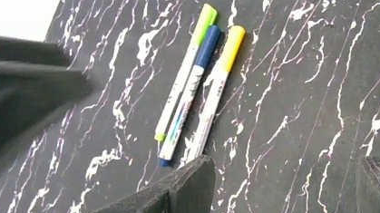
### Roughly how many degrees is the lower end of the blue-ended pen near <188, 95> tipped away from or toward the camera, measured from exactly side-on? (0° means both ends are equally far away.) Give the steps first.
Ends: lower <162, 165>; upper <215, 25>
Axis, upper to lower (right, down, forward): x=-0.34, y=0.94, z=0.01
Result: 1 degree toward the camera.

